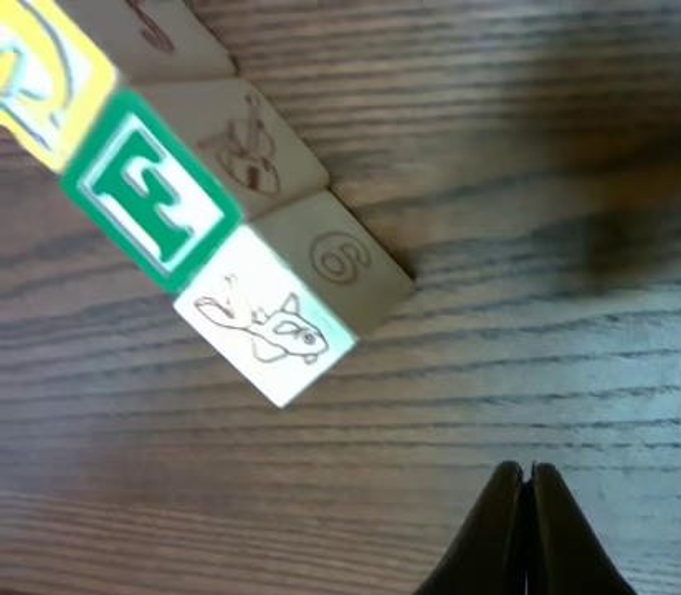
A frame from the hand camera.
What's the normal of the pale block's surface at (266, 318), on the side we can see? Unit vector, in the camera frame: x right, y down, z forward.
[-0.48, 0.41, -0.78]
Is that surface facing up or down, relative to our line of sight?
down
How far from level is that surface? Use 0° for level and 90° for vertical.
1°
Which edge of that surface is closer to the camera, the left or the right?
the right edge
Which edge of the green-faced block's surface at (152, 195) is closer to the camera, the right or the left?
the right edge
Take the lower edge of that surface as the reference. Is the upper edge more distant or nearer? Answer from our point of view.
nearer
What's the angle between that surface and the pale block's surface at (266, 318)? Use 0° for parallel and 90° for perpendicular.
1°
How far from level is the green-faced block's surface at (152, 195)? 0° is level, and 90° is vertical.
1°
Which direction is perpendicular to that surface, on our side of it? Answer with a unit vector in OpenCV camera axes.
[-0.48, 0.39, -0.78]
